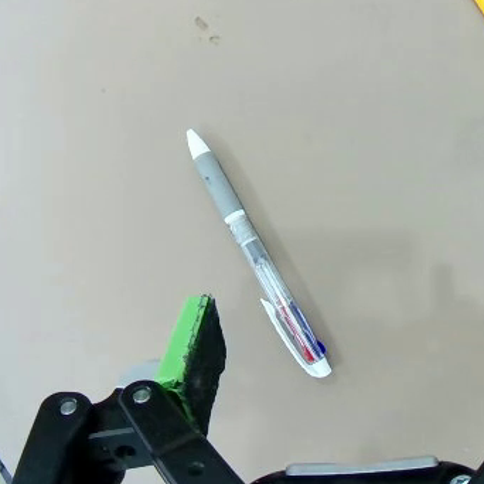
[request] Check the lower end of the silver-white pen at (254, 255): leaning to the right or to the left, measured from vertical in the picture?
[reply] Right.
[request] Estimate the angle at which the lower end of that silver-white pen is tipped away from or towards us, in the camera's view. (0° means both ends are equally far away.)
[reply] Towards by 4 degrees.
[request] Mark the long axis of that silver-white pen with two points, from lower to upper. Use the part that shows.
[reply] (322, 378) and (191, 128)
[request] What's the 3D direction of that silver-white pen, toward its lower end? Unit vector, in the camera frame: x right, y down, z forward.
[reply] x=0.45, y=0.89, z=-0.09
